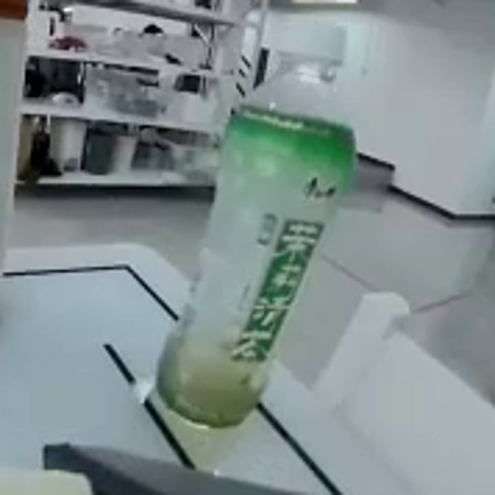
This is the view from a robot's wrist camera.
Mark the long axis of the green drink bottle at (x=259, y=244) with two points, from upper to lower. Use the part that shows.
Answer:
(x=310, y=52) and (x=188, y=420)
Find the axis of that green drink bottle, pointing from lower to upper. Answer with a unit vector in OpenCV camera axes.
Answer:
x=0.30, y=-0.91, z=-0.29
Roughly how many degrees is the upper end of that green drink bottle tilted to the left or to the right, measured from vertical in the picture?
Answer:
18 degrees to the right
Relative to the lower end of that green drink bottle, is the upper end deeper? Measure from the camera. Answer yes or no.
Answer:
no
